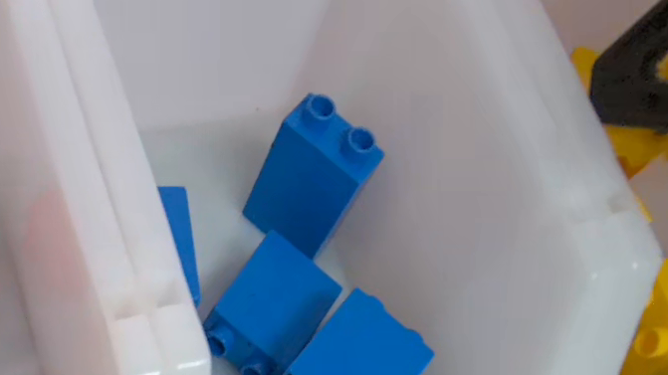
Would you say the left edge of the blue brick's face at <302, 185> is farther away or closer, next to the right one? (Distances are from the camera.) Farther away.
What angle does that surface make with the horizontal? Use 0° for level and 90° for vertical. 89°.
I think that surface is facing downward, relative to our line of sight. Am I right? Yep.
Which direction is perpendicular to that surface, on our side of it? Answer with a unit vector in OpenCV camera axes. [-0.48, 0.46, -0.75]
